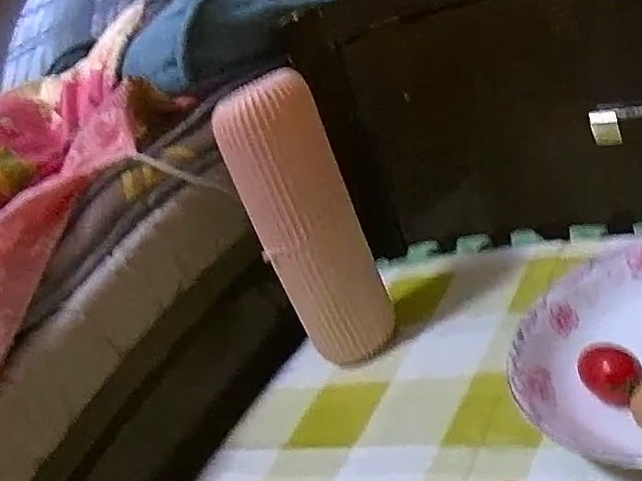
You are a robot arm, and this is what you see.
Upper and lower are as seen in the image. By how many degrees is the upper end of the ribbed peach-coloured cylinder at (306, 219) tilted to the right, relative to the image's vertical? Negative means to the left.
-23

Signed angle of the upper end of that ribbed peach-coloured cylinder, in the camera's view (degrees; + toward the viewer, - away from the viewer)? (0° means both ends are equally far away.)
18

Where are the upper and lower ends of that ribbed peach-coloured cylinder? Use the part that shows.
(252, 81) and (368, 357)

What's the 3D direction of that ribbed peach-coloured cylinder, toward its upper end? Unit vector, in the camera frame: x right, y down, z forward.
(-0.41, -0.85, -0.33)

